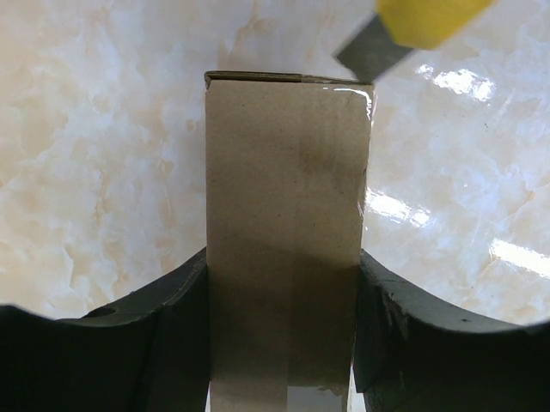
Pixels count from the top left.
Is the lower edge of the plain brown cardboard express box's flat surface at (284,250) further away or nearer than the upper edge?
Further away.

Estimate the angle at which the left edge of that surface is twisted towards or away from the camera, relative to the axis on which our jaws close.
0°.

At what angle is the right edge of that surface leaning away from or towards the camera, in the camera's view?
0°.

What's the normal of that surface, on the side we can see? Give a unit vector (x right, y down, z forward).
x=-0.03, y=0.20, z=-0.98

